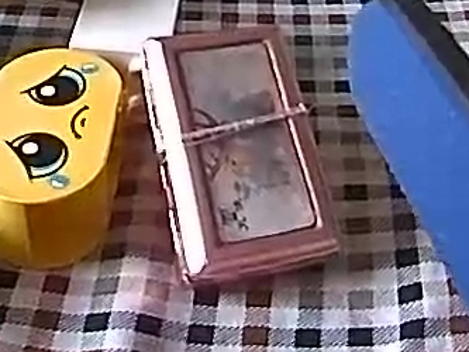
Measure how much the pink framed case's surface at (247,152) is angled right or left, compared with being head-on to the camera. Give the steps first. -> Normal (right, down, forward): x=0.23, y=-0.36, z=-0.91
Result: right by 15 deg
